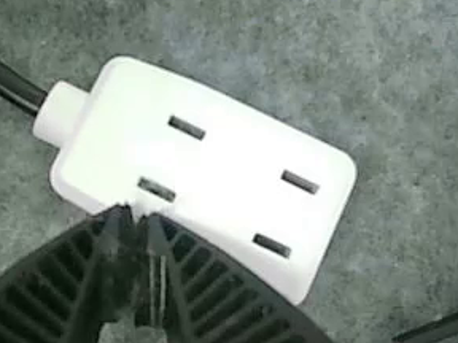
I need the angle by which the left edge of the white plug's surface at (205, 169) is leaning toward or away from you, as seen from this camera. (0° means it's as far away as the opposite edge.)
4 degrees toward
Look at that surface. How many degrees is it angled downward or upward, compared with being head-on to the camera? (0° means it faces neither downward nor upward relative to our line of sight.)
2 degrees up
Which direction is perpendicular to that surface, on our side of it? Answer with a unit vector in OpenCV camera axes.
x=0.10, y=-0.03, z=-0.99
